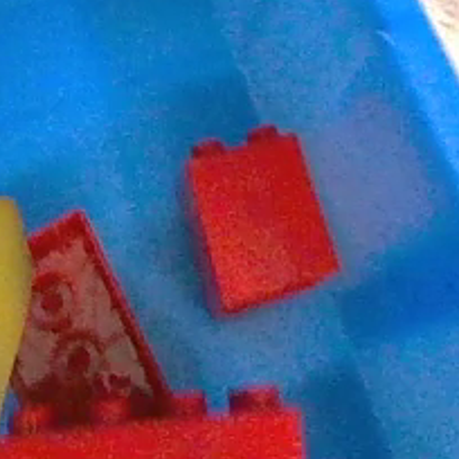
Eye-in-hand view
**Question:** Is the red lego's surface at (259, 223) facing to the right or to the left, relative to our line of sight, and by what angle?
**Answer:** right by 8 degrees

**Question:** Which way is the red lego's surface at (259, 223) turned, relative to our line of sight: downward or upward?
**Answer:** up

